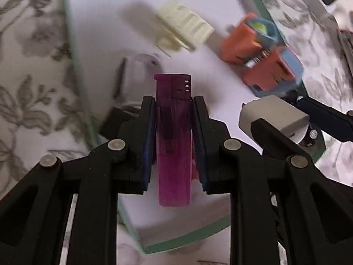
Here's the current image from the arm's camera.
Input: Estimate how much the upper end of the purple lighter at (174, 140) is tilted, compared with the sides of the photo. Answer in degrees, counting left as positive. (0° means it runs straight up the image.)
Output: 1
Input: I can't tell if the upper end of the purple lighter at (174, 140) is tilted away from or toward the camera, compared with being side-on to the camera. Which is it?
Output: Toward the camera.
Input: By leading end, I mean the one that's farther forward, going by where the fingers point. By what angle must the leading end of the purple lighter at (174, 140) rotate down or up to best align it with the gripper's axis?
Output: Turn it down by 63 degrees.
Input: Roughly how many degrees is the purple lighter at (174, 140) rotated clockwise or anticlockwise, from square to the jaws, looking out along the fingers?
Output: Anticlockwise by 2 degrees.
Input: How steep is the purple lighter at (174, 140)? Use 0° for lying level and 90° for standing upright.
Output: 13 degrees.
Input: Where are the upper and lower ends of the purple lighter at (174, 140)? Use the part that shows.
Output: (172, 73) and (175, 206)
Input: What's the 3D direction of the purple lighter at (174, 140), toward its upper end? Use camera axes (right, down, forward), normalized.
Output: (-0.02, -0.98, -0.18)
